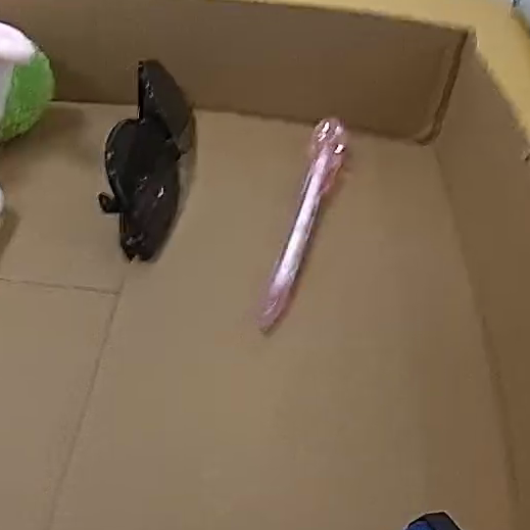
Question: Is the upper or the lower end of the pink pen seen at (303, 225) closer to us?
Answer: lower

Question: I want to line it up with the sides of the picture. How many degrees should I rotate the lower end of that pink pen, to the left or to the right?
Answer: turn it 19 degrees right

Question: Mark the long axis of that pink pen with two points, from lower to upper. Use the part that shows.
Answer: (265, 330) and (339, 120)

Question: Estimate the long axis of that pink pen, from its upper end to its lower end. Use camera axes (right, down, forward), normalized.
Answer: x=-0.27, y=0.67, z=-0.69

